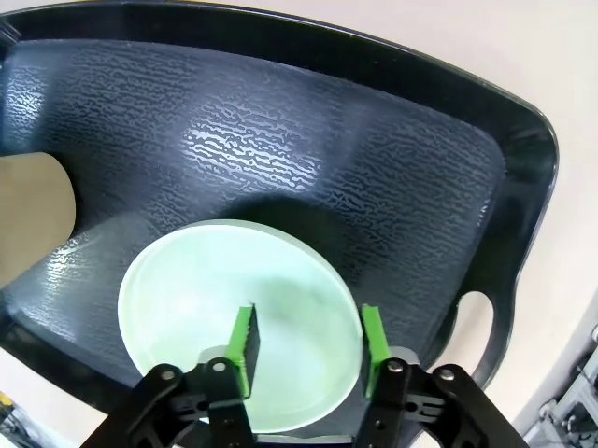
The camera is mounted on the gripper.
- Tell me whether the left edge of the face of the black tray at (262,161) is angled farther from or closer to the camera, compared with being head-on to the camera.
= farther
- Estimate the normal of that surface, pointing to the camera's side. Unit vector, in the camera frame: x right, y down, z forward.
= [-0.09, 0.29, -0.95]
